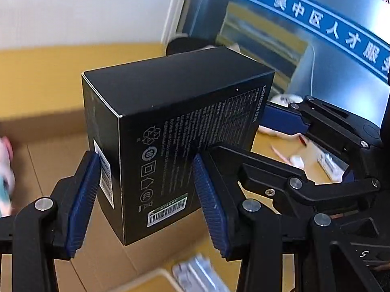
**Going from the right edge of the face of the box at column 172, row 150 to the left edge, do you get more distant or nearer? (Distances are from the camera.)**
nearer

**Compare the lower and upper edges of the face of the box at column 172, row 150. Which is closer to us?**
upper

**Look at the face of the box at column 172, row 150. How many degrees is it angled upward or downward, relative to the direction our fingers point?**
down by 9 degrees

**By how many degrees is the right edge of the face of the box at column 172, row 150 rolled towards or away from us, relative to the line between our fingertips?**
away by 29 degrees

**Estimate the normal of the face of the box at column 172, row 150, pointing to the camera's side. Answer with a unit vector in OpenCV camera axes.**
x=0.62, y=0.52, z=-0.59

